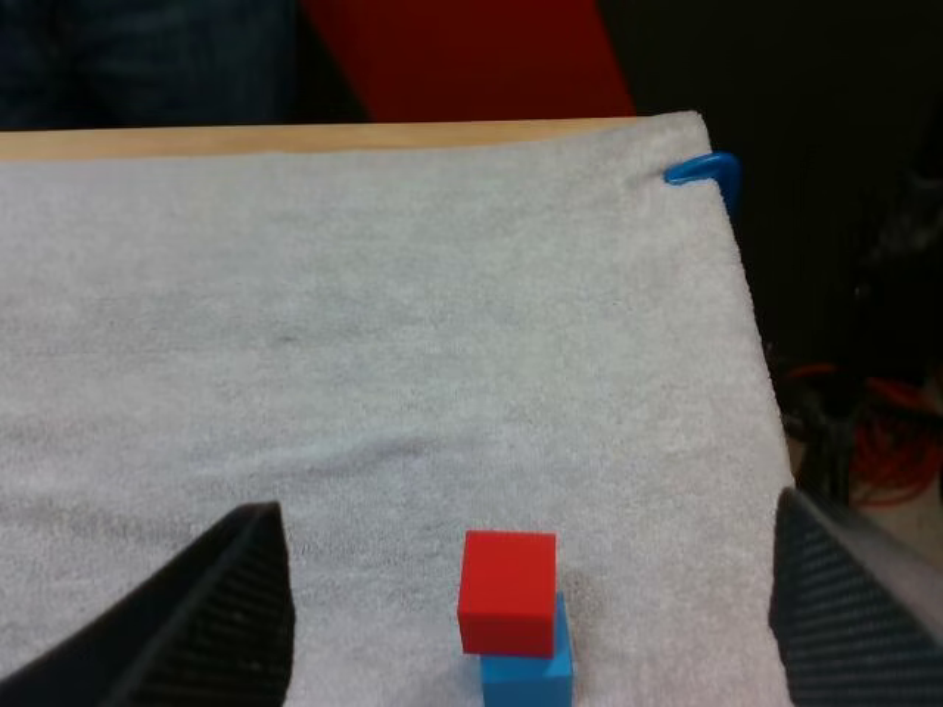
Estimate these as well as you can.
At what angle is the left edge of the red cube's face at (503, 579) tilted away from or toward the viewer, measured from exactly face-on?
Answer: 1° away from the viewer
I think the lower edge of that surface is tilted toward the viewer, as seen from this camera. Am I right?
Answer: yes
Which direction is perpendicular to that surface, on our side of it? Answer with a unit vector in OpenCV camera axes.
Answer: [-0.04, -0.68, -0.73]
